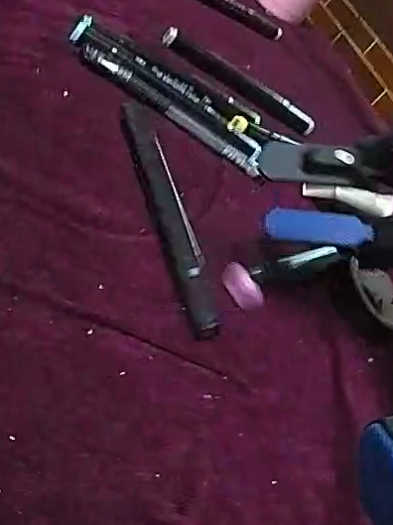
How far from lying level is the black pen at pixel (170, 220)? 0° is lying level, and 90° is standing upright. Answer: 0 degrees.
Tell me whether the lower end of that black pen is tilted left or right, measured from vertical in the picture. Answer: Right.
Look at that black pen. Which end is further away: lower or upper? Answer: The upper end.
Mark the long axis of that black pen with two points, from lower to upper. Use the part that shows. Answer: (208, 339) and (129, 102)
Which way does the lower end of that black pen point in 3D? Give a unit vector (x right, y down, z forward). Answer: (0.28, 0.84, -0.47)
